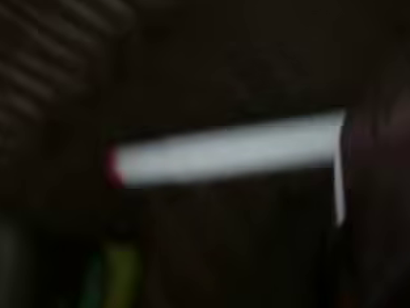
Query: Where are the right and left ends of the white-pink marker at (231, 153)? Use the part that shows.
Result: (345, 138) and (112, 168)
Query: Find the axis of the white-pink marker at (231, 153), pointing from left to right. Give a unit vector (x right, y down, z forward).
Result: [0.93, -0.11, -0.35]
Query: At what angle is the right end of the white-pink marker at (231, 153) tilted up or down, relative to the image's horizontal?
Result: Up by 7 deg.
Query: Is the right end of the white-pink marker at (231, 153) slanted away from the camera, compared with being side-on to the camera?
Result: Nope.
